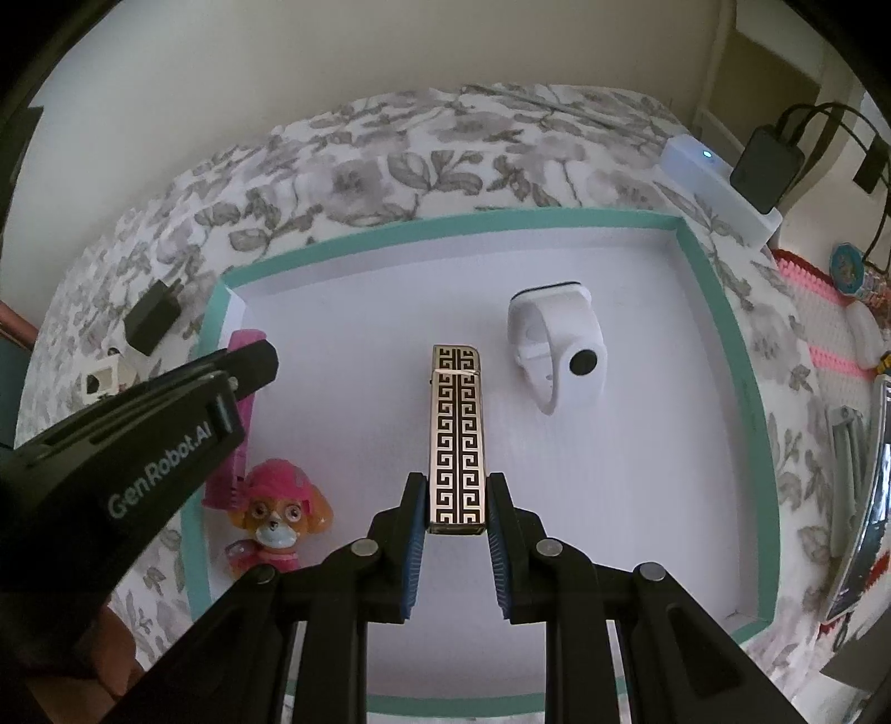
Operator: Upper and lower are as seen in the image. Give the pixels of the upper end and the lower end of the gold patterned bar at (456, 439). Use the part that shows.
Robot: (453, 345) and (459, 534)
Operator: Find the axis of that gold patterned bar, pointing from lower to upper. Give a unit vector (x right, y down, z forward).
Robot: (-0.01, -0.76, 0.65)
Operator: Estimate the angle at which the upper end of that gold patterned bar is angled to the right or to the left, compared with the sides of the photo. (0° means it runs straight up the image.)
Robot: 2 degrees left.
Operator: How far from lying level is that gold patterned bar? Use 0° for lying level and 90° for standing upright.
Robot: 17 degrees.
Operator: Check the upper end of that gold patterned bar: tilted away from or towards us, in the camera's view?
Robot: Away.
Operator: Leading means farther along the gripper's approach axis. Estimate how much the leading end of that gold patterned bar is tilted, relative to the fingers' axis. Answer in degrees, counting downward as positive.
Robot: -40
